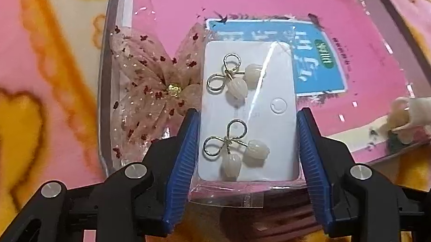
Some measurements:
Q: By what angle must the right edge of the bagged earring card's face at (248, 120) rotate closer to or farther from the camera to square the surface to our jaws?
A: turn it 1 deg closer to the camera
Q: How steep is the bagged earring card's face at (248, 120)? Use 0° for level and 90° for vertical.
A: 19 deg
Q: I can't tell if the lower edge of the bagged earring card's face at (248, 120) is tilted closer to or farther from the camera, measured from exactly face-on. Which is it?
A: closer
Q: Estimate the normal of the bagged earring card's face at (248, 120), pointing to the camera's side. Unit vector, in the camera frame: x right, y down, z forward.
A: [-0.07, -0.23, -0.97]
